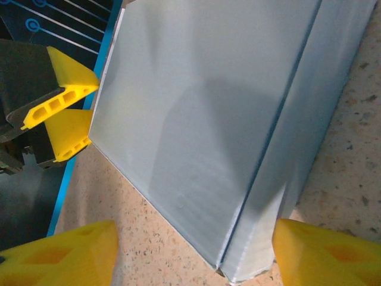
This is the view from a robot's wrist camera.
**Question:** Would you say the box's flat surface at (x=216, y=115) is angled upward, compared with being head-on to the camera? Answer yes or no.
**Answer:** yes

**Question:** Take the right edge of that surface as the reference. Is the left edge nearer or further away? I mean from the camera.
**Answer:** further away

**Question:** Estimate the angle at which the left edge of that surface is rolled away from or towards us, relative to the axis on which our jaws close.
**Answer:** 48 degrees away

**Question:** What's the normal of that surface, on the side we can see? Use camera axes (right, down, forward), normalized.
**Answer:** (-0.75, -0.16, -0.64)

